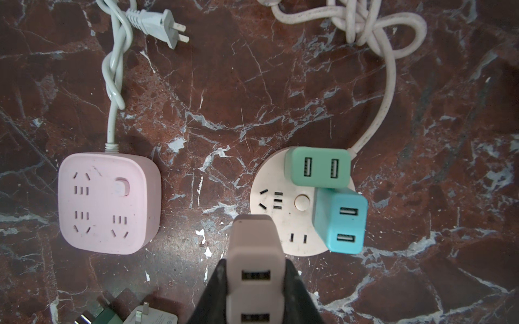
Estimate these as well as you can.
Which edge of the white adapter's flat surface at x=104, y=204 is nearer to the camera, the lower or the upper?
Upper.
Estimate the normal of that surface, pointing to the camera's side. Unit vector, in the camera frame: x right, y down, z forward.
[-0.04, 0.08, -1.00]
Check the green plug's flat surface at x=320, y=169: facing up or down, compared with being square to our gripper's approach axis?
Up.
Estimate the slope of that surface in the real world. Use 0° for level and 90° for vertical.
4°.
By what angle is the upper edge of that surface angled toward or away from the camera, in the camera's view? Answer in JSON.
{"direction": "toward", "degrees": 3}
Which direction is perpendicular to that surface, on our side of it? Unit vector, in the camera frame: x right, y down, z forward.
[-0.04, 0.02, -1.00]
